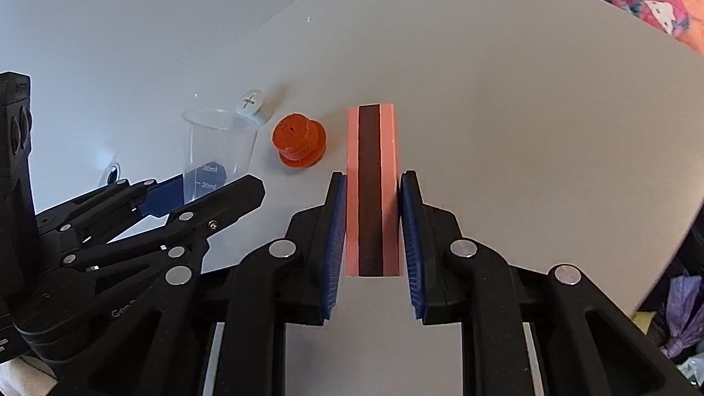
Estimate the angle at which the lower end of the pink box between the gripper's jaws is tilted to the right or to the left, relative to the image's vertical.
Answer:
1° to the right
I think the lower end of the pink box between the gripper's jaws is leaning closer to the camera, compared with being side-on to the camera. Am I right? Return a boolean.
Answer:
True
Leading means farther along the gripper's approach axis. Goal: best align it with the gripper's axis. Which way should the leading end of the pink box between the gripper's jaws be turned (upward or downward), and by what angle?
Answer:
Turn it 43° downward
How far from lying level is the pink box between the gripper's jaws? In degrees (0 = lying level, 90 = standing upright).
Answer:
6°
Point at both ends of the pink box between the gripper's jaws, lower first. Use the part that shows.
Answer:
(373, 277) and (371, 104)
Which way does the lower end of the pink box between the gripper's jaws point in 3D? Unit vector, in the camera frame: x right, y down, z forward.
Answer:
(-0.01, 0.96, -0.27)
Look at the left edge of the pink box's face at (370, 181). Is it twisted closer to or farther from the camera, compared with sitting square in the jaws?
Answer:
Farther from the camera
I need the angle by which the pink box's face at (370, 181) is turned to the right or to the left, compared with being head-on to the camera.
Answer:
12° to the left
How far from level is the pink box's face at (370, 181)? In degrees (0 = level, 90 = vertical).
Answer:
11°
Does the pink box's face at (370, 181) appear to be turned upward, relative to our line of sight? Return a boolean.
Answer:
True
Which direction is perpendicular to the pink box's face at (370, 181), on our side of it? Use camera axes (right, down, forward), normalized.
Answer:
(-0.24, -0.27, -0.93)
